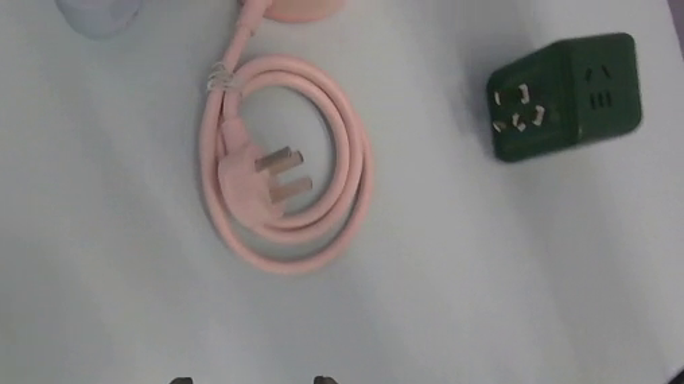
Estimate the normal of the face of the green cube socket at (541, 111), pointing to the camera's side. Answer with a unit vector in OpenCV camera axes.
x=-0.80, y=0.16, z=-0.57

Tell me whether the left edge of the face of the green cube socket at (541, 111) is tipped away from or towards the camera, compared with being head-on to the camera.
Away

